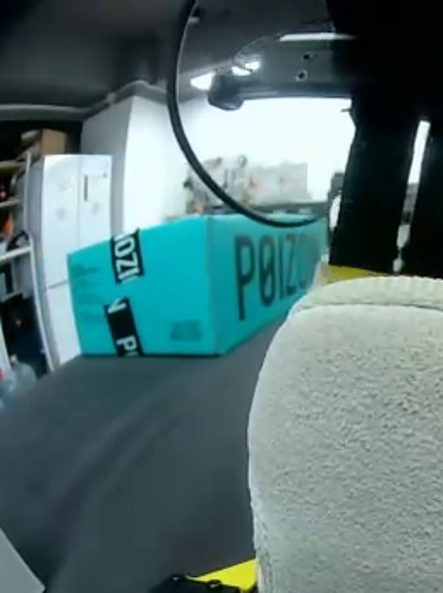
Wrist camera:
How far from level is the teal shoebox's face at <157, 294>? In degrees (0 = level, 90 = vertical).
89 degrees
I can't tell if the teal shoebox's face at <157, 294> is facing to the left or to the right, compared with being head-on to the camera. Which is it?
left
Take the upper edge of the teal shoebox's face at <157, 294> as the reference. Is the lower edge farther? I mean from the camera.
yep
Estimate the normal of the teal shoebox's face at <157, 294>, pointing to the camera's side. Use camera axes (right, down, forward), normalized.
(-0.52, 0.21, -0.83)
